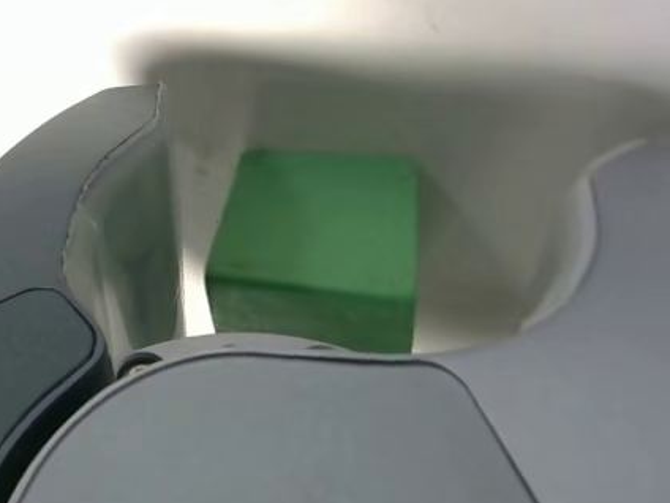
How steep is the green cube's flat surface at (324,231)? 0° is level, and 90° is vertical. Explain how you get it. Normal (right, down, forward): [0.06, -0.68, -0.73]
Up: [-0.11, 0.74, -0.67]
Result: 89°.
